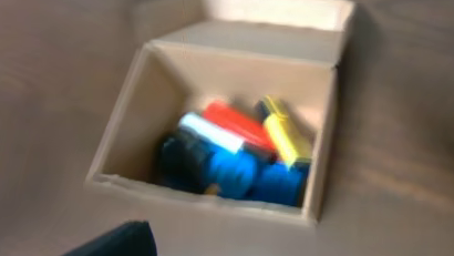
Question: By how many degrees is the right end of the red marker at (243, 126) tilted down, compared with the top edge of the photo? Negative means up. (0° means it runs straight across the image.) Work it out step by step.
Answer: Ends: right (277, 149); left (208, 103)
Result: 33

